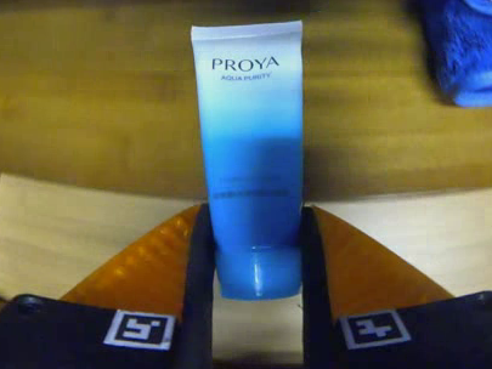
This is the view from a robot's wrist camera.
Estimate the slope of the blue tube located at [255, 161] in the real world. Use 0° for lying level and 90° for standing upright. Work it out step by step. Ends: upper [250, 23]; lower [261, 298]
Axis, lower to upper (right, down, forward): [-0.04, -0.94, -0.34]
Up: [-0.09, -0.12, -0.99]
Result: 27°
